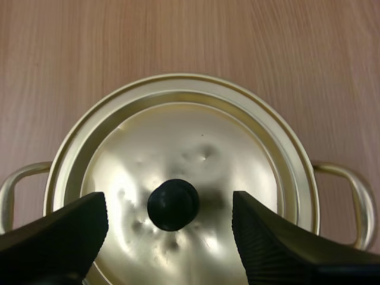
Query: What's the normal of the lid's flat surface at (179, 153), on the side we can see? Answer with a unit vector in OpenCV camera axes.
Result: [-0.10, -0.18, -0.98]
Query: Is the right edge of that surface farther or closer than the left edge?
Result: closer
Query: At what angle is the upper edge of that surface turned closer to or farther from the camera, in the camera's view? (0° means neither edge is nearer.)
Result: farther from the camera by 8 deg
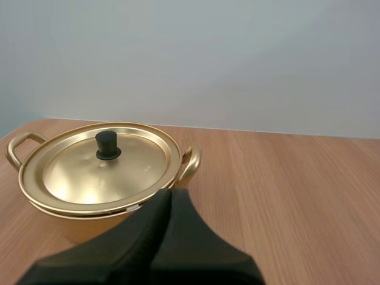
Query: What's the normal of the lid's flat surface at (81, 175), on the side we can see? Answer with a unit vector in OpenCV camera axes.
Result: [-0.12, -0.82, -0.55]
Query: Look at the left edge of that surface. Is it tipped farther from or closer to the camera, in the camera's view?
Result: farther from the camera
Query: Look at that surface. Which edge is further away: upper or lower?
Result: the upper edge
